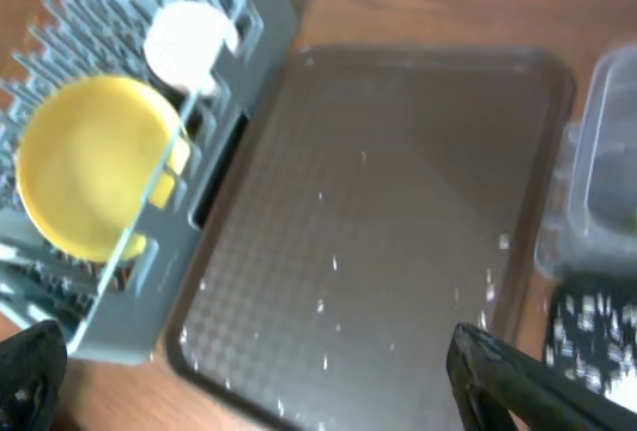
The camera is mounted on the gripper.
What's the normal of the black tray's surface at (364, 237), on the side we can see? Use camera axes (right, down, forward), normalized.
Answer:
[-0.28, -0.34, -0.90]
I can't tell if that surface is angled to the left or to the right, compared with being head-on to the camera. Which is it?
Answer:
to the left
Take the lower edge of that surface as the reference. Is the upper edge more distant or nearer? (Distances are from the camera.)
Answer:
more distant
